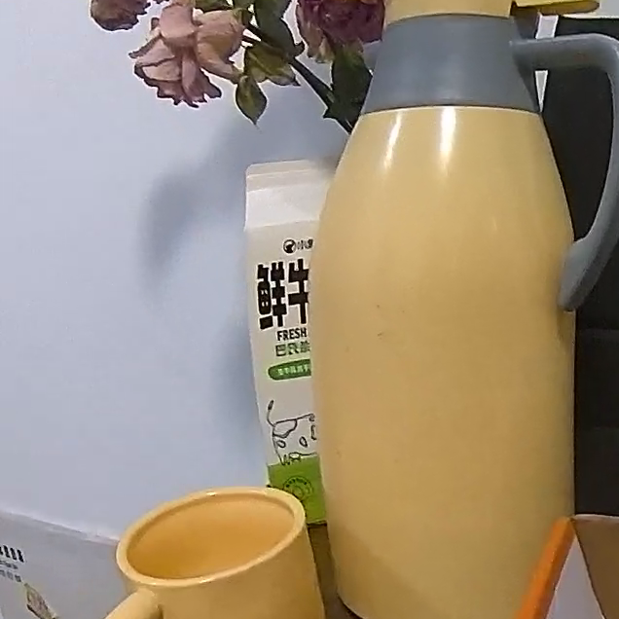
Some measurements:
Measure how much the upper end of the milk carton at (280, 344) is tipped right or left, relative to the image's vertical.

left by 3°

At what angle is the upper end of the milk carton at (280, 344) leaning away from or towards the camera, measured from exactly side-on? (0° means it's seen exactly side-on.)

towards by 9°

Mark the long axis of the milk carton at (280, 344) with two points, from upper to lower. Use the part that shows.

(280, 161) and (300, 527)

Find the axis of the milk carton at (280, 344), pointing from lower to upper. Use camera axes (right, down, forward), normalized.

(-0.06, -0.99, -0.11)

